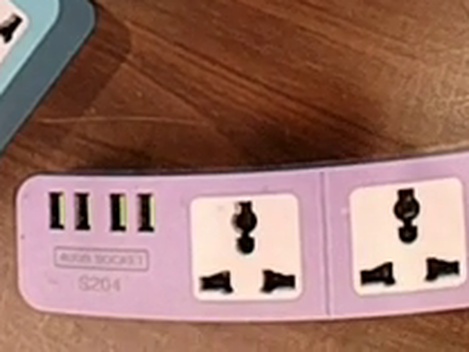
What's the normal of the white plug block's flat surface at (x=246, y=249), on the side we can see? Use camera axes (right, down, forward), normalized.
(-0.22, 0.06, -0.97)
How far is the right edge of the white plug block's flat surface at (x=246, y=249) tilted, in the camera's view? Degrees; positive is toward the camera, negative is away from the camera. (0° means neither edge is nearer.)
12
